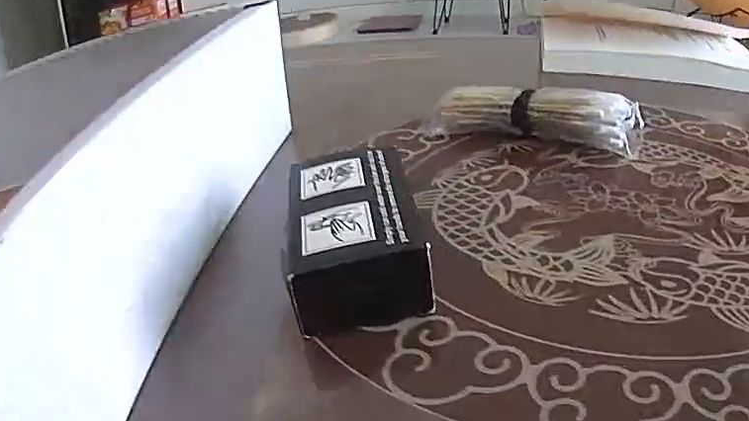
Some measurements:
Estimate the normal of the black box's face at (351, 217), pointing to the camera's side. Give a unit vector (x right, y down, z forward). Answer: x=-0.12, y=-0.85, z=-0.51
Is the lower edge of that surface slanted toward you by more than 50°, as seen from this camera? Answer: Yes
